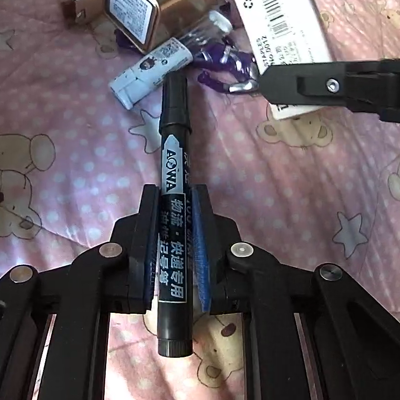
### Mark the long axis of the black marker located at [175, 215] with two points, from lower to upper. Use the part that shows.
[173, 357] and [175, 70]

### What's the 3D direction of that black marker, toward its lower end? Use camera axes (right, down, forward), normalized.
(0.03, 0.96, -0.29)

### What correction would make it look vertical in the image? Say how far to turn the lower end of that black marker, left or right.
0 degrees

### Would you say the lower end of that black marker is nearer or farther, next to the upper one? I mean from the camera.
nearer

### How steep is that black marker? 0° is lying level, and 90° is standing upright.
2 degrees

